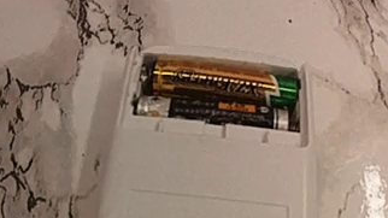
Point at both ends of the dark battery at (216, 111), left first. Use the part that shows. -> (135, 105) and (296, 121)
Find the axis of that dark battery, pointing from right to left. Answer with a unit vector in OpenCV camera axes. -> x=-1.00, y=-0.08, z=0.00
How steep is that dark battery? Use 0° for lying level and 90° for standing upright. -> 0°.
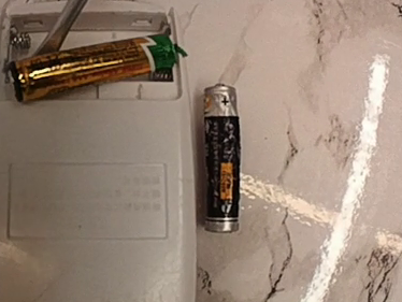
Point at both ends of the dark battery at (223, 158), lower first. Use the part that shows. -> (222, 232) and (220, 84)
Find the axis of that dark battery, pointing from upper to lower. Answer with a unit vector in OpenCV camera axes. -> x=0.01, y=0.99, z=-0.10
